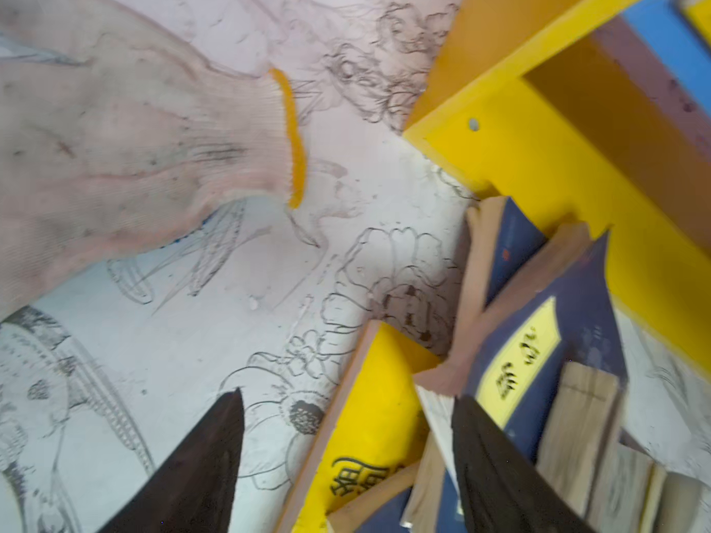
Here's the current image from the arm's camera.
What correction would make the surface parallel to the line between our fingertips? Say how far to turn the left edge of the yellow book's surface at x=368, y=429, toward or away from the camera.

Turn it 24° away from the camera

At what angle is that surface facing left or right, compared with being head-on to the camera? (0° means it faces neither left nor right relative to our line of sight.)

28° right

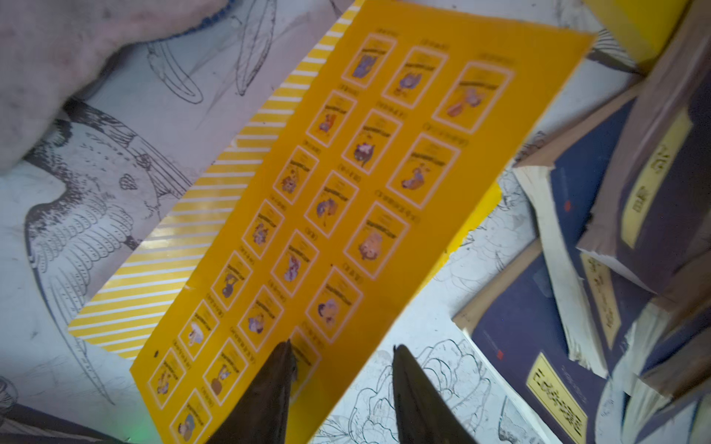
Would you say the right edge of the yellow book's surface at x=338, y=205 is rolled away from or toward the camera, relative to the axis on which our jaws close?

Toward the camera

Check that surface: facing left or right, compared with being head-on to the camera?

Left

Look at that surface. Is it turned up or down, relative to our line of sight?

Up

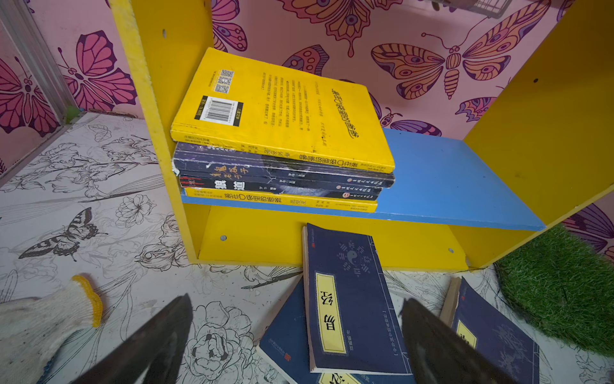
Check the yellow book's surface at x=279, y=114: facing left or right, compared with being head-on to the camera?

Right

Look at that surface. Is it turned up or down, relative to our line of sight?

Up

